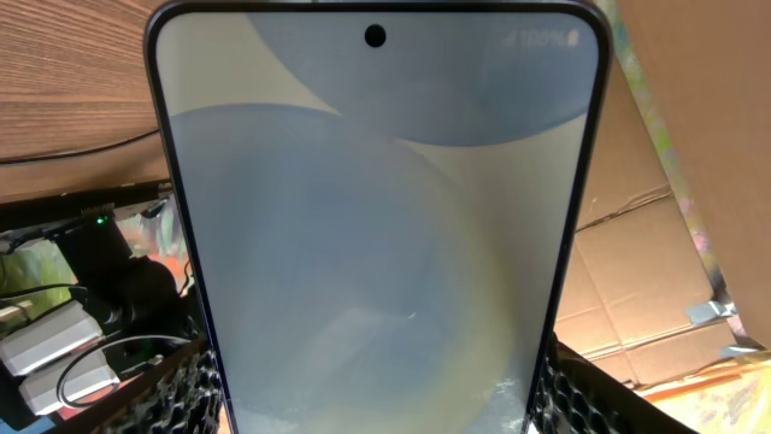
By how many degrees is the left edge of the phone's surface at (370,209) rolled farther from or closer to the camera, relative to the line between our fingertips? 1° farther from the camera
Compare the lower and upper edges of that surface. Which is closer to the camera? The upper edge
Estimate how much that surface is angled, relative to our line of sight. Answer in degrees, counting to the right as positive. -4
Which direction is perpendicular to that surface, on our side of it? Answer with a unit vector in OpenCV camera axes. (-0.03, 0.38, -0.92)
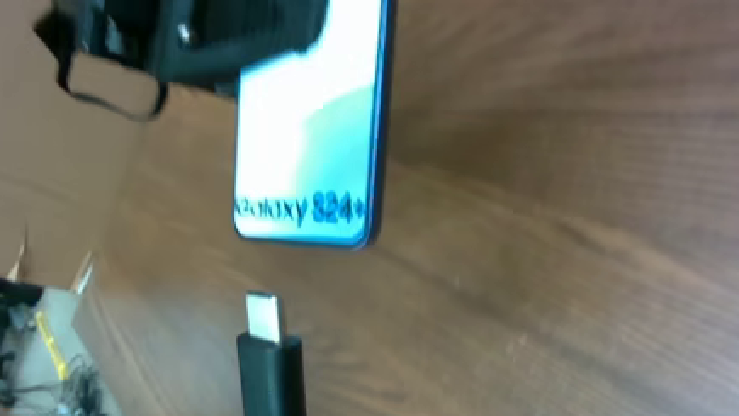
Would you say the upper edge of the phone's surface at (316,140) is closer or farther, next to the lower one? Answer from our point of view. Farther
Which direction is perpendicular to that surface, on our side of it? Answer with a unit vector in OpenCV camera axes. (-0.58, -0.08, -0.81)
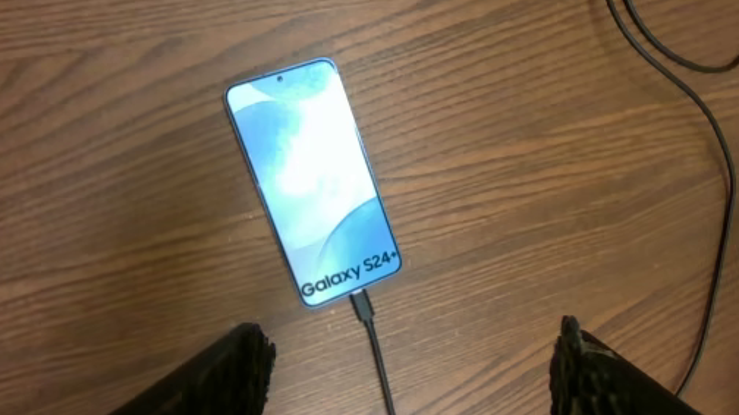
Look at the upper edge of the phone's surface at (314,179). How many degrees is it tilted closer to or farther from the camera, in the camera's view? 3° closer to the camera
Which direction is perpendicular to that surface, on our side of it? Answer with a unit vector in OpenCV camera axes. (0.19, 0.10, -0.98)
